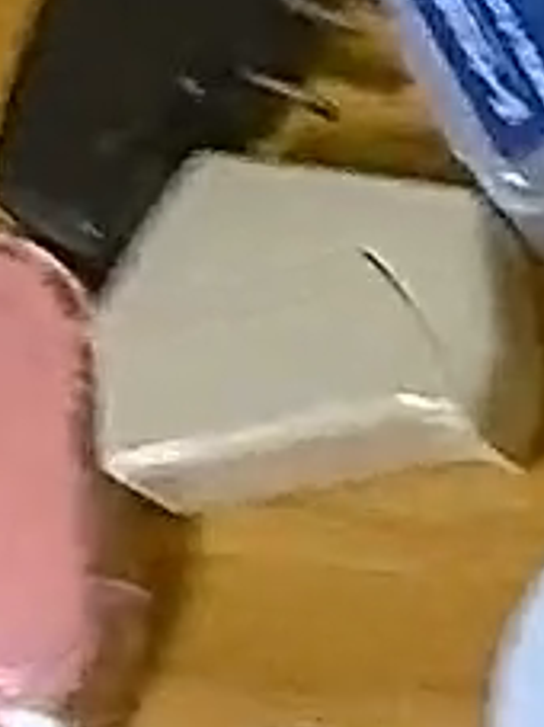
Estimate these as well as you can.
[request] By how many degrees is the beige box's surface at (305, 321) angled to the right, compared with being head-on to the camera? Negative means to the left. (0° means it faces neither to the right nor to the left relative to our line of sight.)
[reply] -24
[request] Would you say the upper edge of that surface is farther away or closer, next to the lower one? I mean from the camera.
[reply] Farther away.
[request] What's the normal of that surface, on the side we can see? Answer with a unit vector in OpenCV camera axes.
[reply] (-0.41, -0.30, -0.86)
